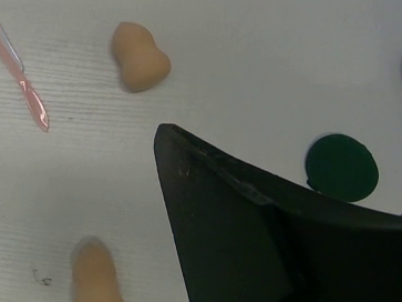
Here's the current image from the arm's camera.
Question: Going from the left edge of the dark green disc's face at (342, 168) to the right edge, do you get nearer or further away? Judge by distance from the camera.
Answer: Further away.

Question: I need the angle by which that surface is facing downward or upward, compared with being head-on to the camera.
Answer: 1 deg up.

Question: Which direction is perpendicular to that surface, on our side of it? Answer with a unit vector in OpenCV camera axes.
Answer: [0.25, -0.03, -0.97]

